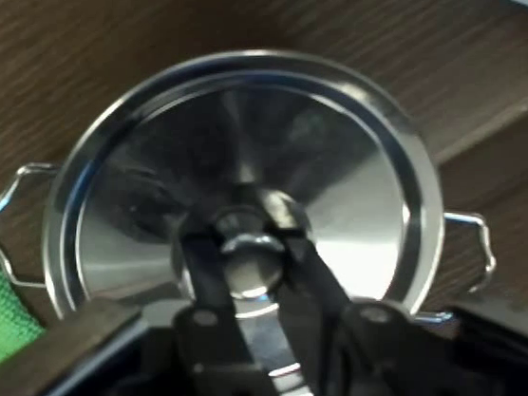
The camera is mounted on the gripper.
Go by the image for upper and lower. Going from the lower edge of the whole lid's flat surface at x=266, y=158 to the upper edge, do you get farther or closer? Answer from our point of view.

Closer

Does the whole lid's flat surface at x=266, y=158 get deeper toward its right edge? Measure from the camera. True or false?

True

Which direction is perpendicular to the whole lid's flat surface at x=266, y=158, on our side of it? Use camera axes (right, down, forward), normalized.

(0.19, 0.32, -0.93)

